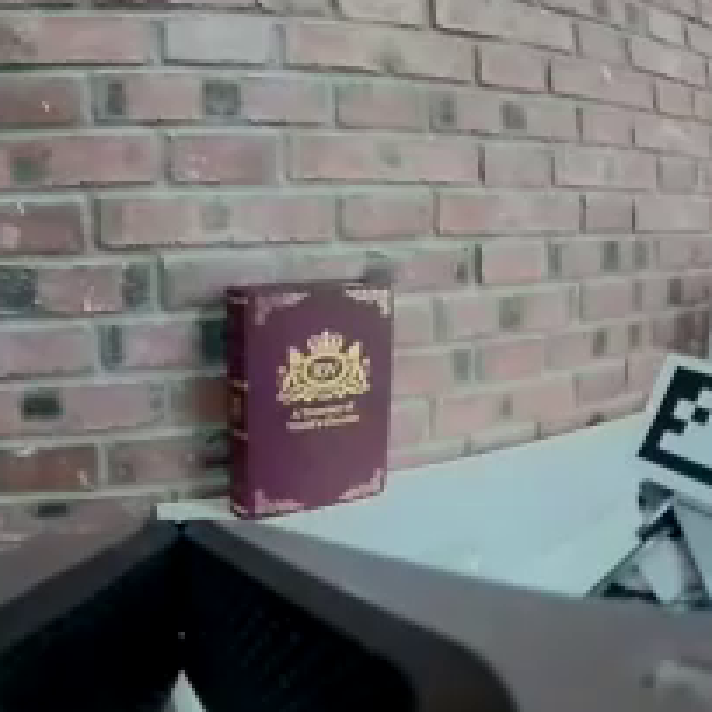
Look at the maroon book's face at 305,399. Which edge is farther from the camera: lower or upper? The lower edge
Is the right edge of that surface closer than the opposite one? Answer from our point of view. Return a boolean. False
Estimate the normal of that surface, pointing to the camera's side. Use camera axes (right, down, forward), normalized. x=0.52, y=0.20, z=-0.83
